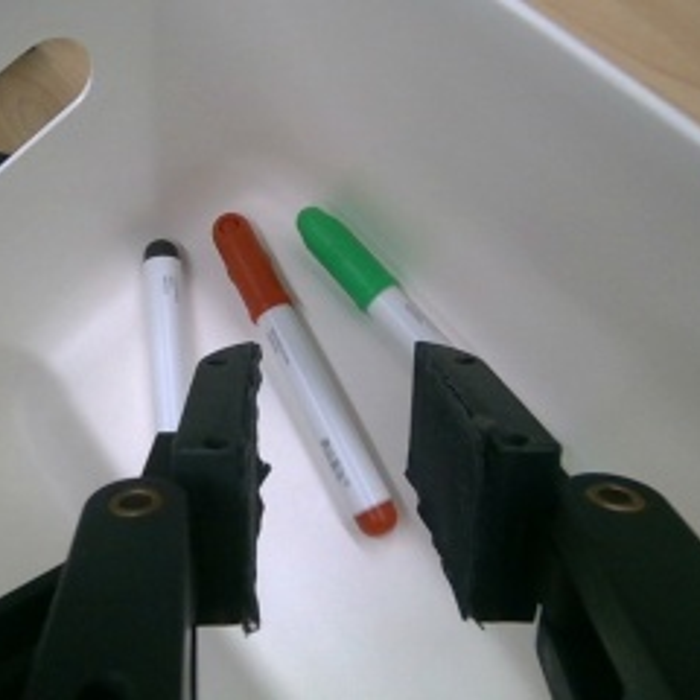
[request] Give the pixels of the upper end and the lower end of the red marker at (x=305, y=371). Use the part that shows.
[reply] (x=223, y=215) and (x=388, y=531)
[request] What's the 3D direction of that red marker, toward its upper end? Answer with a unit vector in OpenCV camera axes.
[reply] (-0.47, -0.85, 0.23)
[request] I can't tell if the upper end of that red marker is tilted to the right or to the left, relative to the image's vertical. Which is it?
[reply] Left
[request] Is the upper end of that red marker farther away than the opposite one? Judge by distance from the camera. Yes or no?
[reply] Yes
